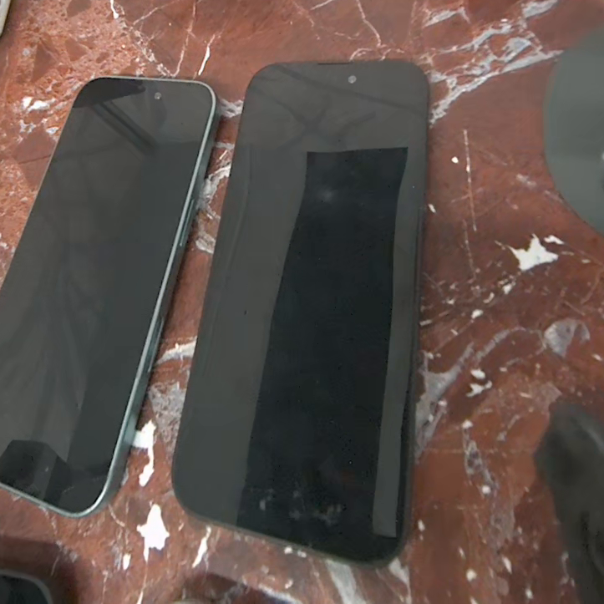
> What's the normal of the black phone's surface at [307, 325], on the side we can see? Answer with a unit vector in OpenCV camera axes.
[-0.25, -0.19, -0.95]
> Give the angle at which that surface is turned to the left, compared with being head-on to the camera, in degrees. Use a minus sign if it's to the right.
14
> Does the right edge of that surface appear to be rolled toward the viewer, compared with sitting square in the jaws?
Yes
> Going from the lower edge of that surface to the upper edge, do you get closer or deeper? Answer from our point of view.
Deeper
